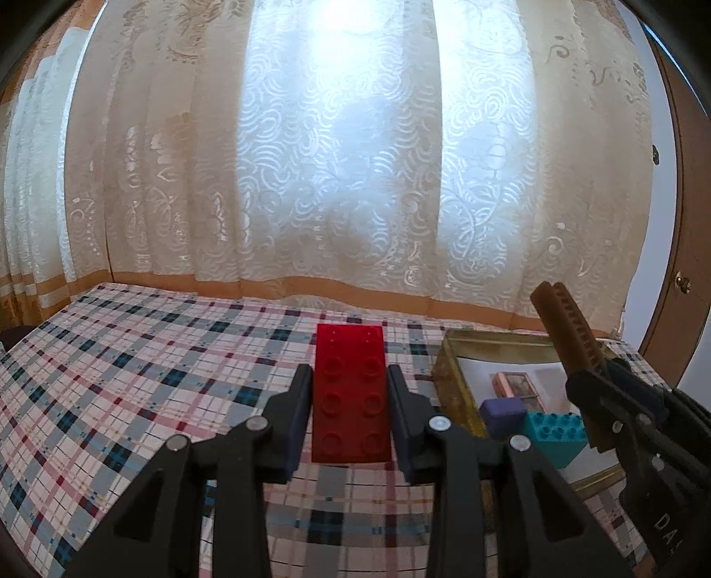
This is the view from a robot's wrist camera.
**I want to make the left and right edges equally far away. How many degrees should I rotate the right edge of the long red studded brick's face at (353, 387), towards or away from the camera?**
turn it towards the camera by 5 degrees

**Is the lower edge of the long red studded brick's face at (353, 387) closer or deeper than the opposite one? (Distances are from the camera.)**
closer

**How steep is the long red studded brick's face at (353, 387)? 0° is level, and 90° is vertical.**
27 degrees

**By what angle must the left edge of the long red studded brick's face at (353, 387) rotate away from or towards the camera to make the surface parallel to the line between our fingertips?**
turn it away from the camera by 2 degrees

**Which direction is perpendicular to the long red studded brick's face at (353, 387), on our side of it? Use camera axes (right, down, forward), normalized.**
x=0.08, y=-0.65, z=-0.76

